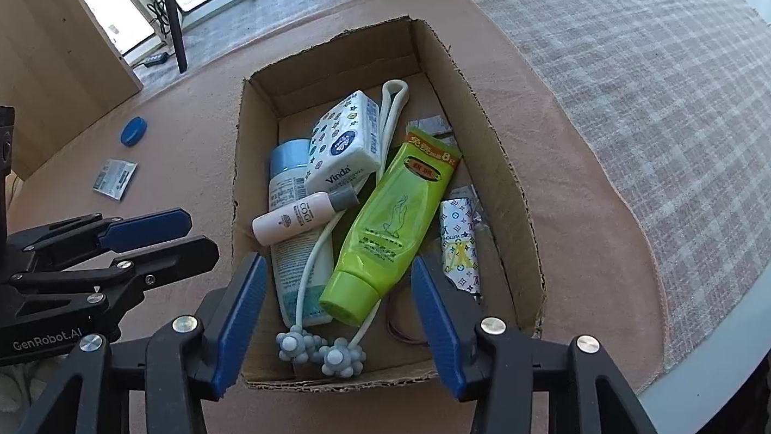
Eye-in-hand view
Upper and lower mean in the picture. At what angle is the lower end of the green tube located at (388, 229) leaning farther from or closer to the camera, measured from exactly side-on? 39 degrees closer to the camera.
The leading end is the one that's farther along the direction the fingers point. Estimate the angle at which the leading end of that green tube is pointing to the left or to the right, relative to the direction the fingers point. 32 degrees to the right.
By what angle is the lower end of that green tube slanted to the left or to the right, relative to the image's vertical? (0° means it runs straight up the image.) 28 degrees to the left.
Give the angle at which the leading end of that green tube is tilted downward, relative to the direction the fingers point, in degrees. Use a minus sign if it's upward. -30
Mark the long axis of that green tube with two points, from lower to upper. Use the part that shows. (337, 319) and (435, 136)
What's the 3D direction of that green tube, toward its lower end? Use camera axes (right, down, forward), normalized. (-0.39, 0.70, -0.60)
